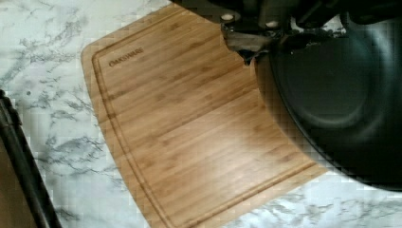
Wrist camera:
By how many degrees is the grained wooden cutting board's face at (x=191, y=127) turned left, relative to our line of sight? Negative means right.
4
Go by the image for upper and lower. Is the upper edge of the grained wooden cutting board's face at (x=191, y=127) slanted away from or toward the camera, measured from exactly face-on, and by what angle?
Away by 3°.
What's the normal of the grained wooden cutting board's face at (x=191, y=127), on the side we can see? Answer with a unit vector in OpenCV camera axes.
[-0.04, -0.10, -0.99]
